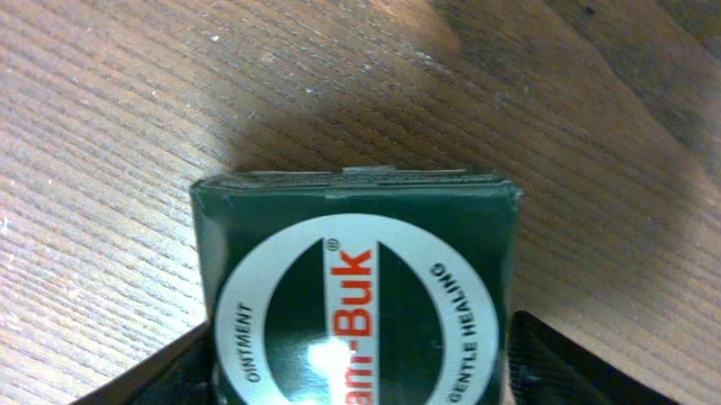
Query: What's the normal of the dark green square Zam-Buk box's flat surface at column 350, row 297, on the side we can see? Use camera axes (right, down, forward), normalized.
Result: x=-0.03, y=0.19, z=-0.98
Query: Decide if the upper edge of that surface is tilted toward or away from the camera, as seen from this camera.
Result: toward
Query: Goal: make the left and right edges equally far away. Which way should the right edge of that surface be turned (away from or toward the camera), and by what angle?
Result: turn it away from the camera by 4 degrees
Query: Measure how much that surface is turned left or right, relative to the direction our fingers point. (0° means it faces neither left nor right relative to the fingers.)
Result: left by 2 degrees
